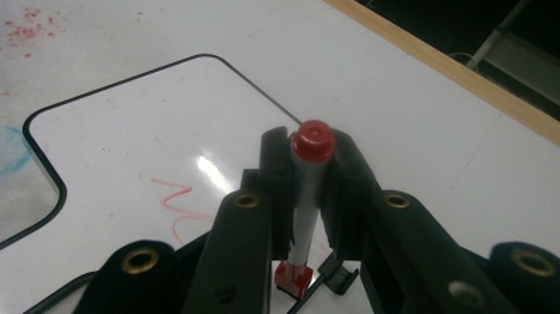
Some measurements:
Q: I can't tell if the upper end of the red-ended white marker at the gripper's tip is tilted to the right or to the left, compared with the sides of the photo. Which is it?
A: to the right
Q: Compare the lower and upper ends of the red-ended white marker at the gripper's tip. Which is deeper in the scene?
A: the lower end
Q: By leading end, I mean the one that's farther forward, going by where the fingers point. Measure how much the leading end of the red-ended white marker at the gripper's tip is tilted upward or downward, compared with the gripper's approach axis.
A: downward by 70 degrees
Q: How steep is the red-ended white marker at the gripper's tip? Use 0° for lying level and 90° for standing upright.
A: 76 degrees
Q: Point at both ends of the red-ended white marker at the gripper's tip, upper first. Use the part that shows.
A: (319, 121) and (292, 296)
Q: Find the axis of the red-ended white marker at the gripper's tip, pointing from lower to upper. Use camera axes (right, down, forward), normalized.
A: (0.05, -0.77, -0.64)
